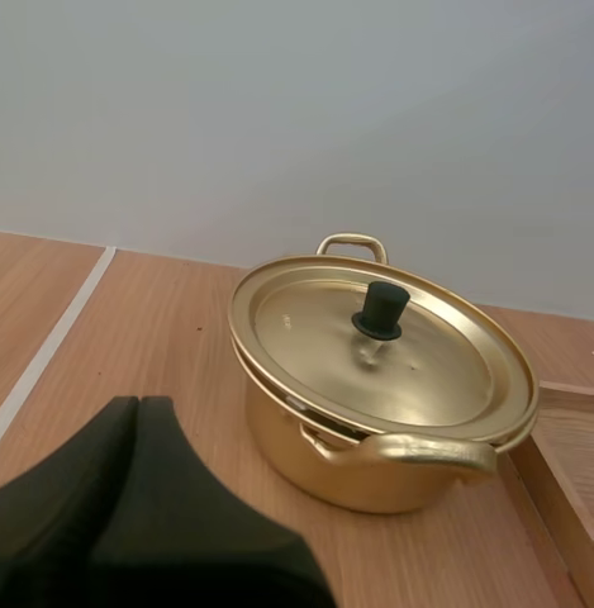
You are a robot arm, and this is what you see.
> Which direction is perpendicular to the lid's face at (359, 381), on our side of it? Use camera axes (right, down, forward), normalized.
x=0.20, y=-0.85, z=-0.49
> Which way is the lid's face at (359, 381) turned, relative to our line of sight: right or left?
right
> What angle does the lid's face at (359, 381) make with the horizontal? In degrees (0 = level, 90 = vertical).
0 degrees
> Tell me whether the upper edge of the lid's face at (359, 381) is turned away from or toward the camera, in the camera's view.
away
